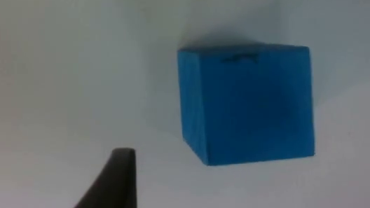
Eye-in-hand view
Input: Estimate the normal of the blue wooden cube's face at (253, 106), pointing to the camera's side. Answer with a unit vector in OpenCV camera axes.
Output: [0.16, 0.14, -0.98]
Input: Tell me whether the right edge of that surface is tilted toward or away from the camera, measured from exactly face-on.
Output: away
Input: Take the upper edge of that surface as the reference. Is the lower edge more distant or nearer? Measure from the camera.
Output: more distant
